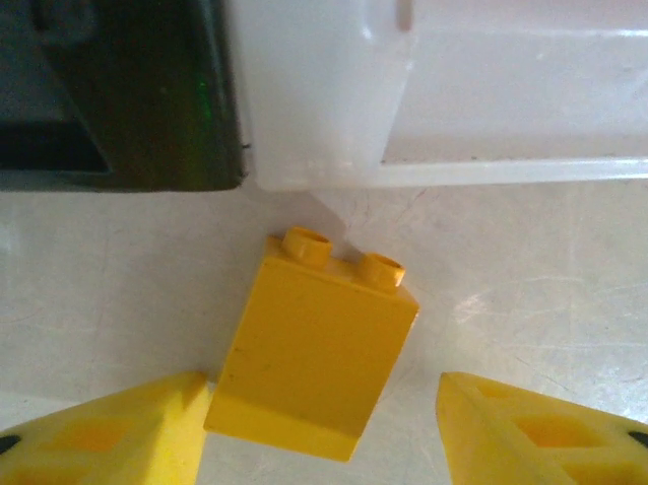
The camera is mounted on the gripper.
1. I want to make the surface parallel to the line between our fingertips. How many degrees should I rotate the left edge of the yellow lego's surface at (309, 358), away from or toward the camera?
Turn it 6 degrees away from the camera
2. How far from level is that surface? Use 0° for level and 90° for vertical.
1 degree
